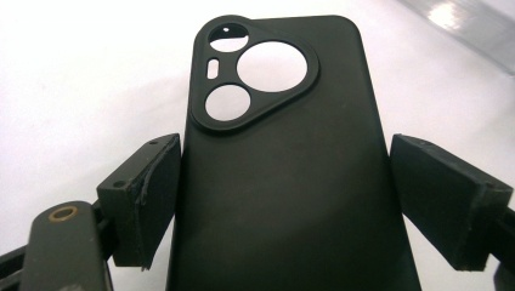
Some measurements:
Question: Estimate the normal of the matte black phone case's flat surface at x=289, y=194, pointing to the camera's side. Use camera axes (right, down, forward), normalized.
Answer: [-0.06, -0.38, -0.92]

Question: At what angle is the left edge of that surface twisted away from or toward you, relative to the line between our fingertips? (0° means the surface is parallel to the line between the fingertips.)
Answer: Away by 3 degrees.

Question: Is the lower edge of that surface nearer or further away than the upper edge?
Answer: Nearer.

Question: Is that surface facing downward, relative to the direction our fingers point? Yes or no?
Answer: No.

